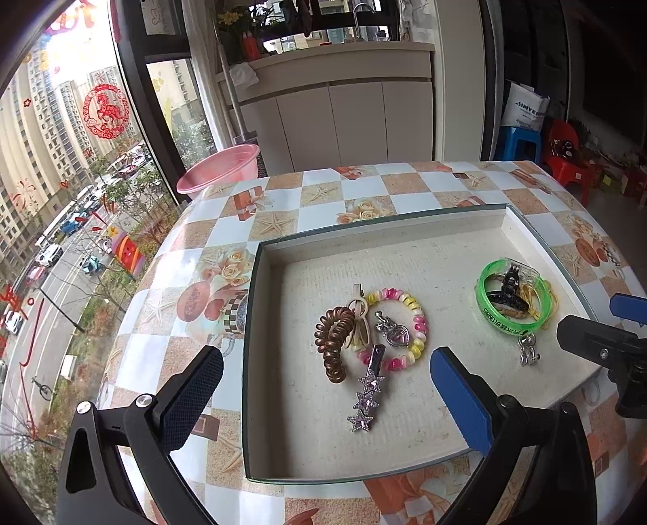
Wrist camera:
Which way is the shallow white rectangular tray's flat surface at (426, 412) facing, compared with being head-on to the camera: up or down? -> Up
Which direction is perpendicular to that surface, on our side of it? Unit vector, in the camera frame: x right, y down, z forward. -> x=-0.17, y=-0.69, z=-0.70
